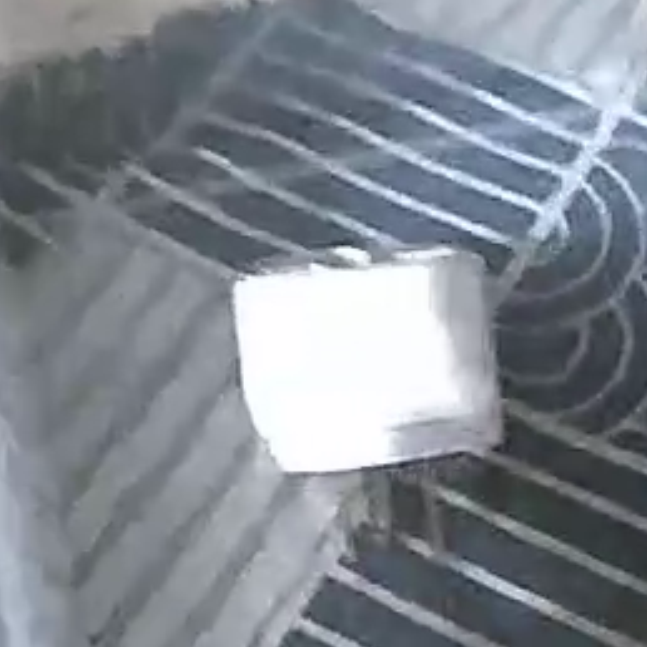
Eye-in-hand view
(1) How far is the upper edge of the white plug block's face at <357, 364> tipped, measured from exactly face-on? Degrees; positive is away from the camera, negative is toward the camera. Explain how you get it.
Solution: Normal (right, down, forward): (0.00, 0.01, -1.00)
Result: -2
